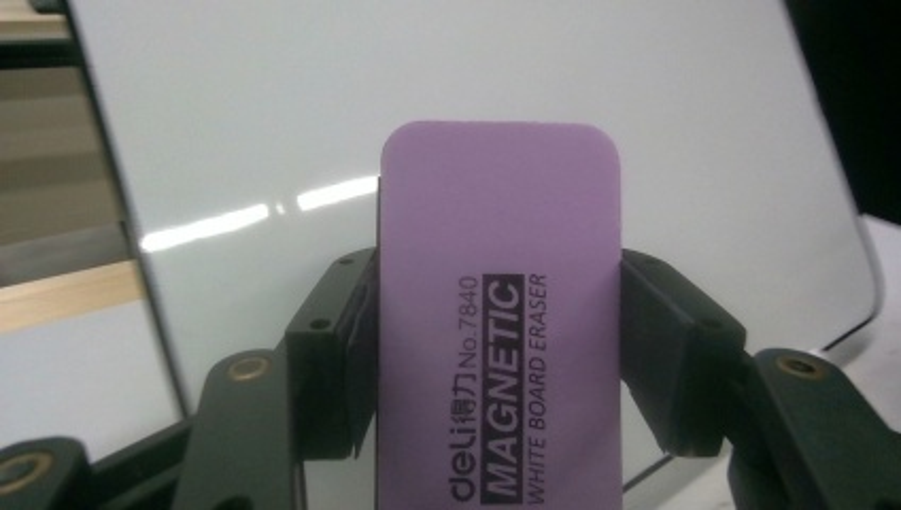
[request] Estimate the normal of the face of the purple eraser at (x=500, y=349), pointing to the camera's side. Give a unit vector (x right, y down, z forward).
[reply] (0.03, -0.14, -0.99)
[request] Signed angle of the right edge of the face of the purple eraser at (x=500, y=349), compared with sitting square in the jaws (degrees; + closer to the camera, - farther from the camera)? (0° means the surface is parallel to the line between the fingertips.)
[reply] -2
